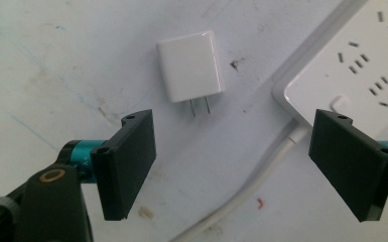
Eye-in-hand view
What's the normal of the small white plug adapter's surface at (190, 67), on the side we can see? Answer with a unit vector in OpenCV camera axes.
(-0.05, 0.13, -0.99)
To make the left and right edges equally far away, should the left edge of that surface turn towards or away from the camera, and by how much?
Turn it 4° towards the camera
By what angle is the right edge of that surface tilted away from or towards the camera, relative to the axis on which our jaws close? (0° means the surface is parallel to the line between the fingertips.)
2° away from the camera
